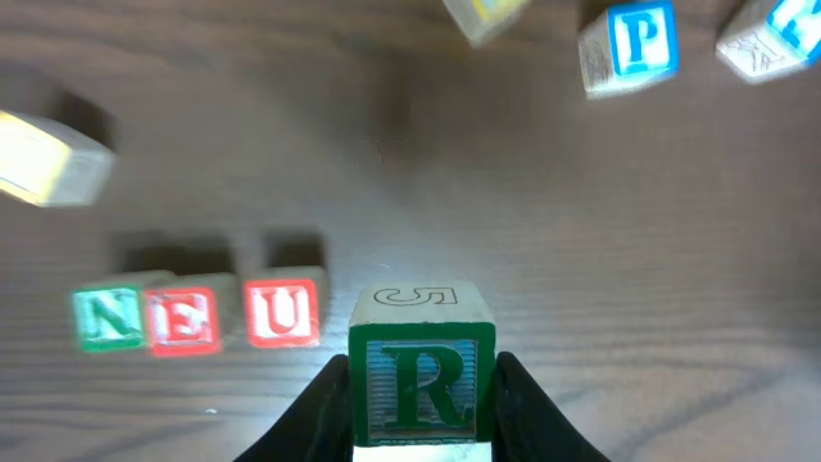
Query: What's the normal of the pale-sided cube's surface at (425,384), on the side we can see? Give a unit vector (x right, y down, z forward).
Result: [0.00, 0.09, -1.00]
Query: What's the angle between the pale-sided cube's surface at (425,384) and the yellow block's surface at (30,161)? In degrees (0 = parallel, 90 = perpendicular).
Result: 5°.
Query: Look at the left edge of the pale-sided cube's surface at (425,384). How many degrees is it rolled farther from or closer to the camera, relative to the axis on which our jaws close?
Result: 0°.
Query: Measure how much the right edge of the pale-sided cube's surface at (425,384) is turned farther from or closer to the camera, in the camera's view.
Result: Farther by 2°.
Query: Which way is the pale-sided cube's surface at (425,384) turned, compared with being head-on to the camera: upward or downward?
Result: Down.
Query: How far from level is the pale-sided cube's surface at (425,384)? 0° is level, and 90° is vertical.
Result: 3°.
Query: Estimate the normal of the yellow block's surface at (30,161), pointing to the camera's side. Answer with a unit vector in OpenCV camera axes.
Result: [0.07, 0.13, -0.99]
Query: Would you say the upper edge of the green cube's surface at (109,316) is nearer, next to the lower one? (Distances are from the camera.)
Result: Yes.
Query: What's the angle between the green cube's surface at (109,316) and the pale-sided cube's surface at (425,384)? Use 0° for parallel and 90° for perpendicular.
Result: 2°.
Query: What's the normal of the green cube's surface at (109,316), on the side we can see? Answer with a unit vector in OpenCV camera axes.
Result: [0.04, 0.09, -1.00]
